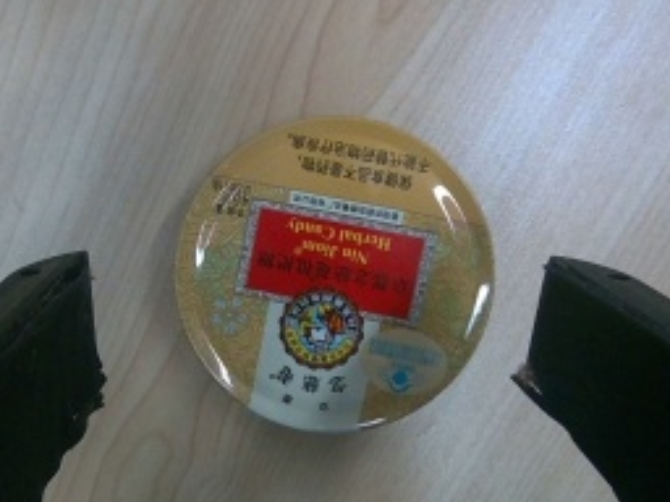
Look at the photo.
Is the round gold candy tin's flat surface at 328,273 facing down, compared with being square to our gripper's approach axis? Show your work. Normal (right, down, forward): (0.06, 0.06, -1.00)
Fingers: (-0.12, -0.27, 0.96)
Result: Nope
